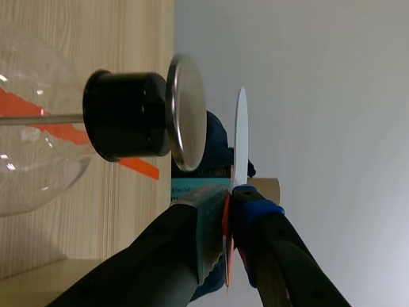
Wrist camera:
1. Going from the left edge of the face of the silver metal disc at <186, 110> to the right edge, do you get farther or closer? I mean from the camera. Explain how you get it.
Normal (right, down, forward): x=0.96, y=-0.03, z=-0.28
Result: Farther
